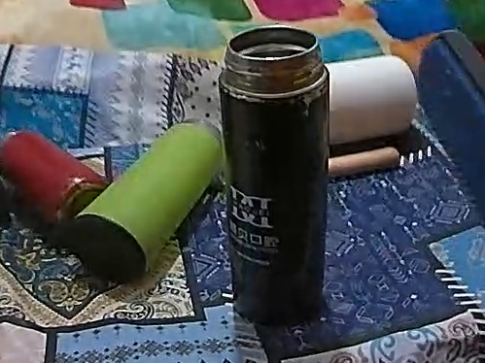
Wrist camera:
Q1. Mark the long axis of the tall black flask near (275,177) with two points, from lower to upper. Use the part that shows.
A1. (279,327) and (268,25)

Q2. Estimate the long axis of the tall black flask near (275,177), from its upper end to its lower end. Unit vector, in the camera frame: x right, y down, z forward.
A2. (0.06, 0.85, 0.53)

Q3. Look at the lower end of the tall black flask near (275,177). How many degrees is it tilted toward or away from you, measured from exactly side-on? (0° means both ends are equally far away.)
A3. Away by 34°

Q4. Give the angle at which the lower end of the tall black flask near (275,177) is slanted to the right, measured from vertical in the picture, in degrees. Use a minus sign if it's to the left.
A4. 2

